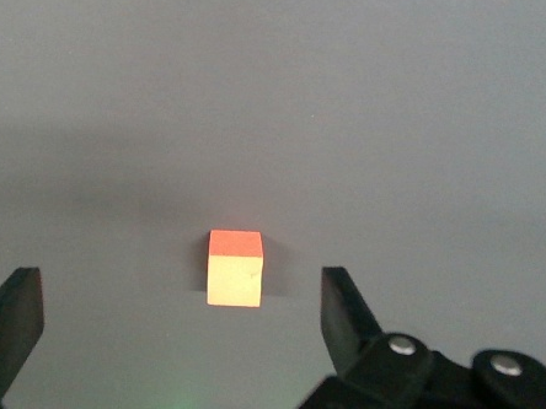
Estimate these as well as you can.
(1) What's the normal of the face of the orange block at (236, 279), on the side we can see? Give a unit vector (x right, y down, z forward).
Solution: x=0.09, y=0.37, z=-0.92
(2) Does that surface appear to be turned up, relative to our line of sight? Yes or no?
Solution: No
